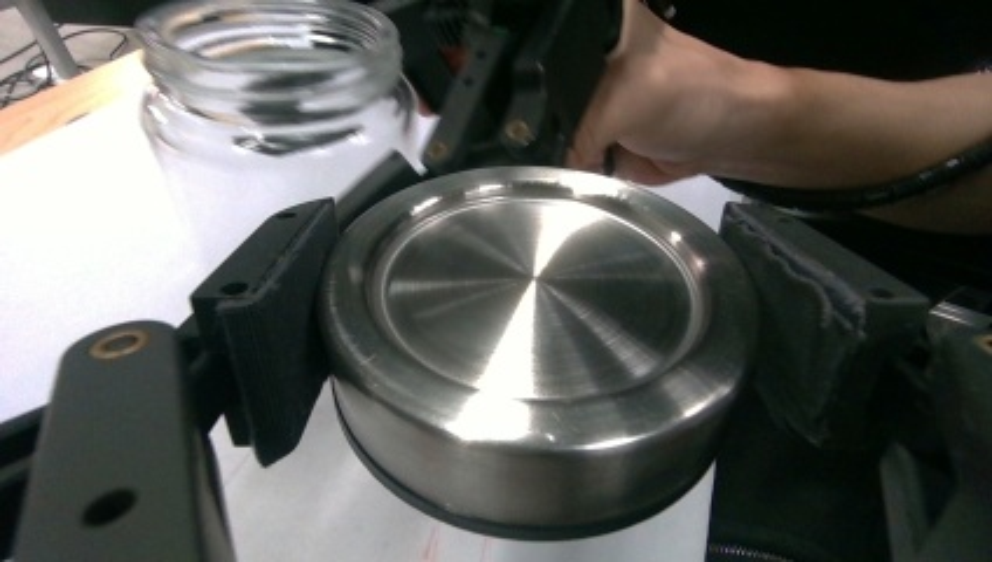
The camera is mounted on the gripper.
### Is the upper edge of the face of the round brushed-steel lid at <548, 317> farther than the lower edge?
yep

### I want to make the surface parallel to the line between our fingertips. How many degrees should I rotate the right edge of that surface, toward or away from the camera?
0 deg

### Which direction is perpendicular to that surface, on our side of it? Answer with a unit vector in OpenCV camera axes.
[0.00, -0.72, -0.69]

